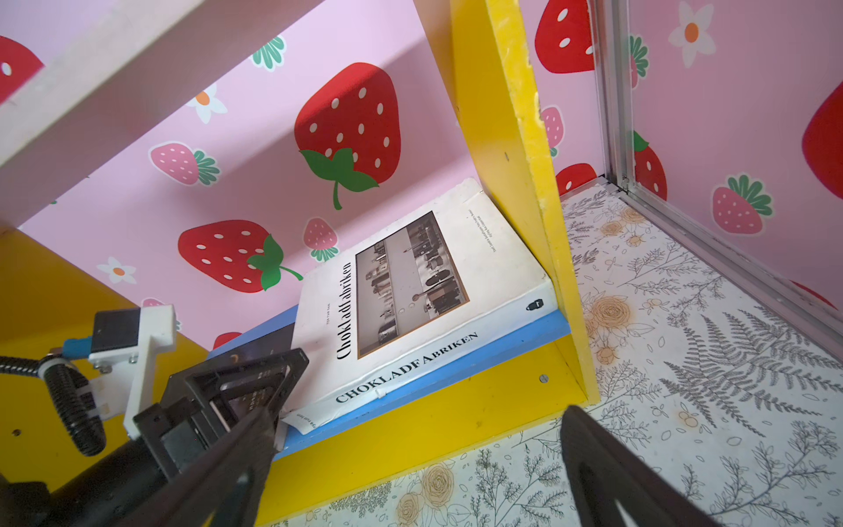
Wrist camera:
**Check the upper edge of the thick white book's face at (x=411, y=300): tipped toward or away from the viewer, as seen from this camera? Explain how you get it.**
Normal (right, down, forward): (-0.45, -0.64, -0.62)
Result: Away from the viewer.

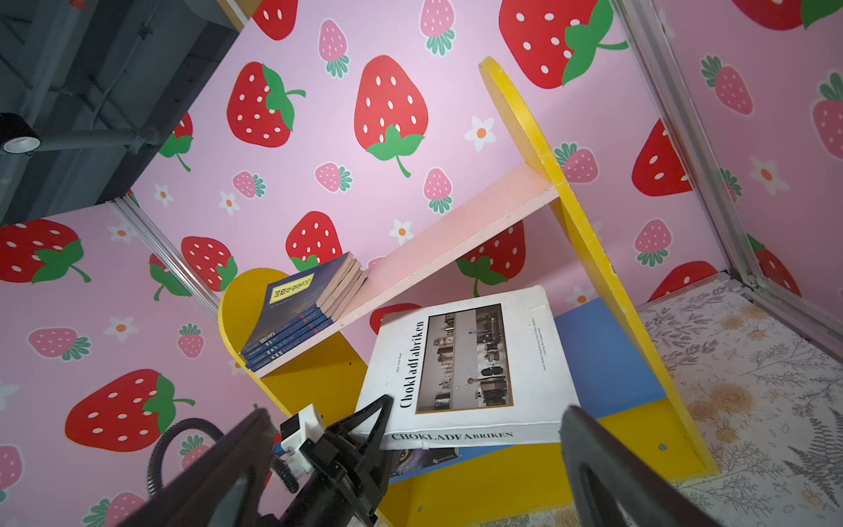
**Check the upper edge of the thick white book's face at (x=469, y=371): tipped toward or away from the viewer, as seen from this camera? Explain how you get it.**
Normal (right, down, forward): (-0.40, -0.78, -0.48)
Result: Away from the viewer.

